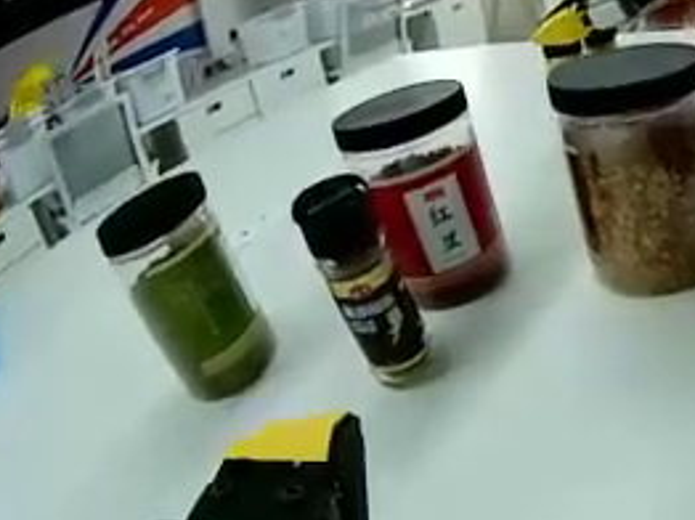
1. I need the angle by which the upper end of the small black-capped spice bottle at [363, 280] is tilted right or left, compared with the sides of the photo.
26° left
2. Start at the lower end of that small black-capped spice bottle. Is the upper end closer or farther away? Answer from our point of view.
closer
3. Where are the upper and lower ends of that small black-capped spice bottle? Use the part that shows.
[320, 183] and [414, 375]
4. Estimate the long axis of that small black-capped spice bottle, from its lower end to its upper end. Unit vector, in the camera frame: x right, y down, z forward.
(-0.40, -0.82, -0.40)
